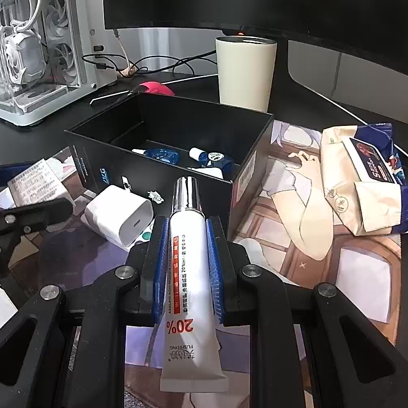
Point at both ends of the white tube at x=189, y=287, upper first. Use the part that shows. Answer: x=186, y=177 and x=191, y=393
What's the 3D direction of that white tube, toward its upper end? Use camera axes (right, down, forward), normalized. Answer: [-0.06, -0.77, 0.64]
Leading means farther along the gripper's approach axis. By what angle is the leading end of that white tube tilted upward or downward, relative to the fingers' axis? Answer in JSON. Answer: {"direction": "up", "degrees": 26}
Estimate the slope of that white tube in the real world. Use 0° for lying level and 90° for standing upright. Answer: 5°
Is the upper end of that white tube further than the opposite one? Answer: Yes
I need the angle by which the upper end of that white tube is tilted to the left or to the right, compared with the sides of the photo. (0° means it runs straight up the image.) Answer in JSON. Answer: {"direction": "left", "degrees": 1}
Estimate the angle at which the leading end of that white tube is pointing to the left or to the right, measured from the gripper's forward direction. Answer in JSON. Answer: {"direction": "left", "degrees": 1}
